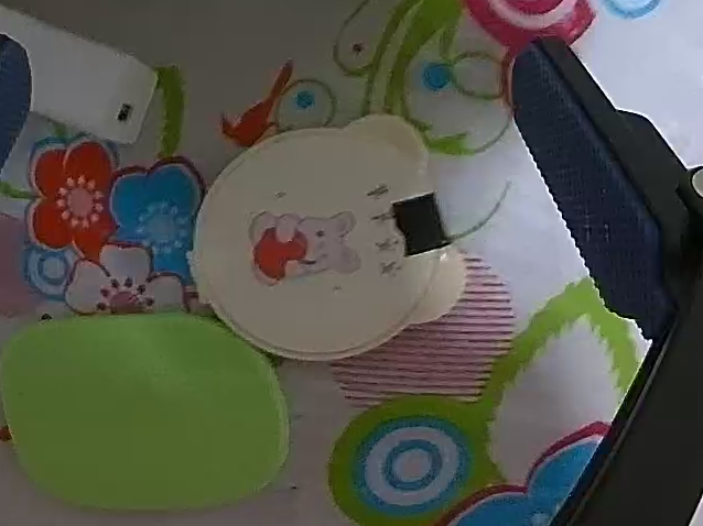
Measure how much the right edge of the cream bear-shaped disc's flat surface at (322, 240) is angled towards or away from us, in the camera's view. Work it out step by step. Normal (right, down, forward): [0.04, 0.12, -0.99]
Result: 0°.
